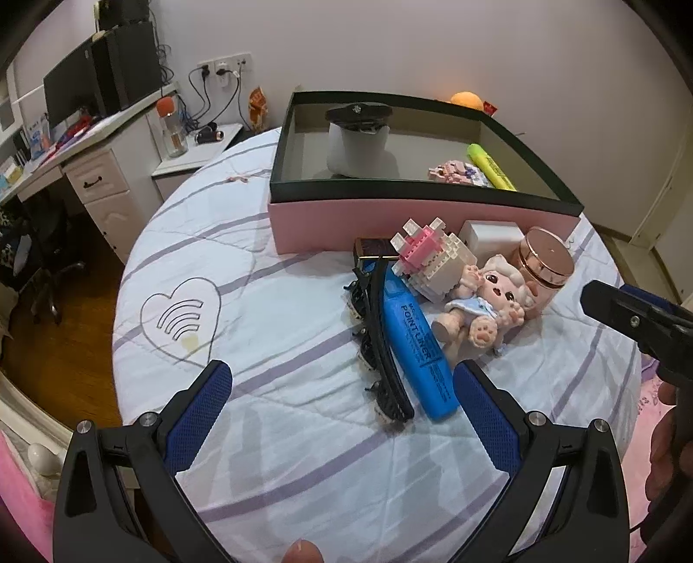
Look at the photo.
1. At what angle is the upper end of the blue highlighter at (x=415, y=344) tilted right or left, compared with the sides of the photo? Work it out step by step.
Ends: upper (x=381, y=269); lower (x=445, y=418)
Result: 23° left
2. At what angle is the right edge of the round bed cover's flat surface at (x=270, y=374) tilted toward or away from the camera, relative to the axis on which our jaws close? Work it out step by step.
Normal (right, down, forward): (0.06, -0.59, -0.81)
Line between the fingertips: (1.00, 0.01, 0.04)
Result: 1° away
